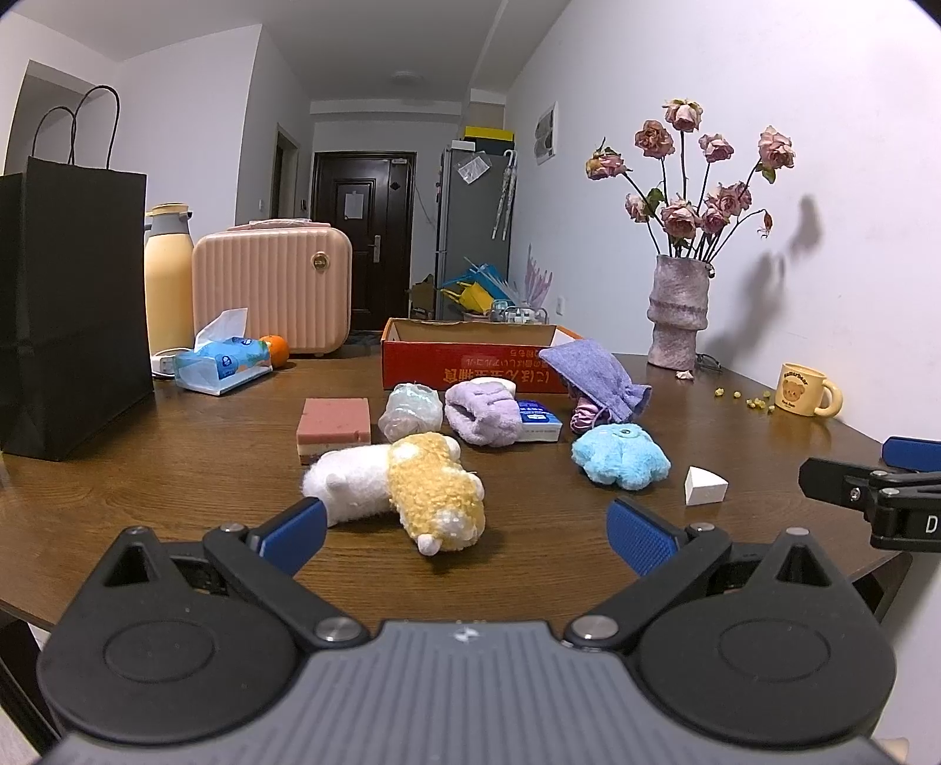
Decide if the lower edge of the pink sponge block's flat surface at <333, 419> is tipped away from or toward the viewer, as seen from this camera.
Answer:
Toward
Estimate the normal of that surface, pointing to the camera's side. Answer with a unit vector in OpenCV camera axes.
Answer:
x=0.06, y=-0.95, z=-0.29
